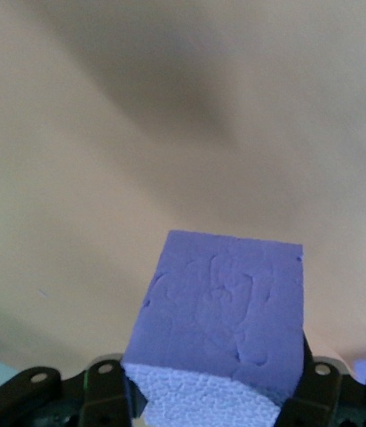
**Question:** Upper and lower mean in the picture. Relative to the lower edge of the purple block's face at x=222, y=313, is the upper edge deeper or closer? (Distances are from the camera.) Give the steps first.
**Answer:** Normal (right, down, forward): x=-0.10, y=-0.76, z=-0.64
Result: Deeper.

